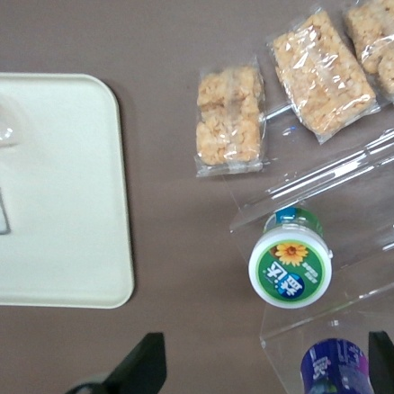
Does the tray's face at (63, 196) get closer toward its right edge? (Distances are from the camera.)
Yes
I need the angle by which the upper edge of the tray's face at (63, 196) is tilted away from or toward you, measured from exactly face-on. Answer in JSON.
{"direction": "toward", "degrees": 12}
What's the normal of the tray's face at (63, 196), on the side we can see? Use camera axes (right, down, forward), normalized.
x=-0.29, y=0.17, z=-0.94
